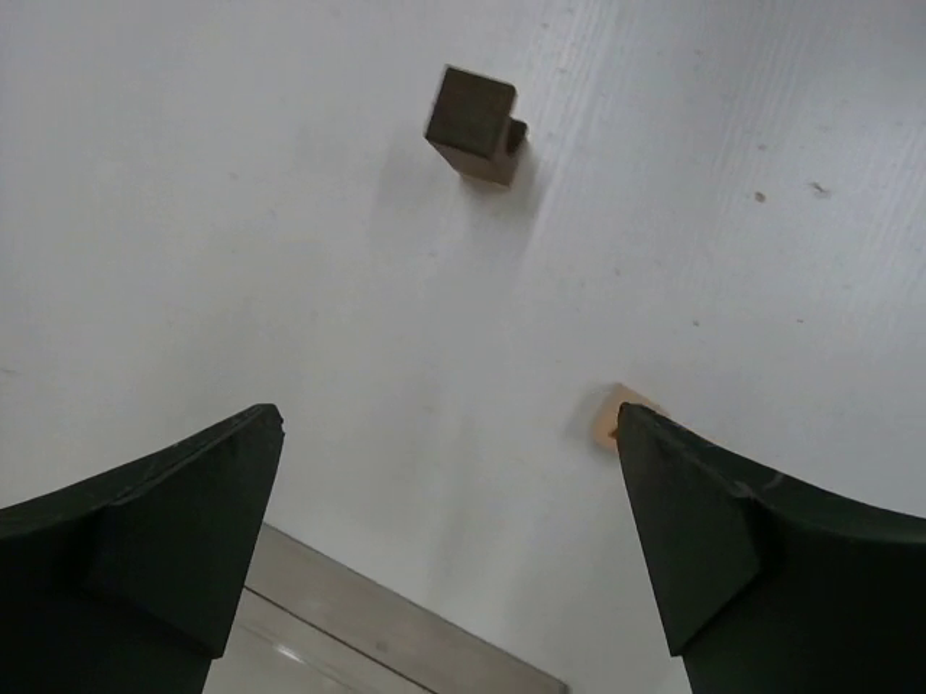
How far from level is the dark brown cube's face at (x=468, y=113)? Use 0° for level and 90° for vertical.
4°
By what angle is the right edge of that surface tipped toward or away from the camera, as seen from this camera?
toward the camera by 9°
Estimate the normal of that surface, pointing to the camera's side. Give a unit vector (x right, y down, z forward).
(-0.15, 0.04, -0.99)
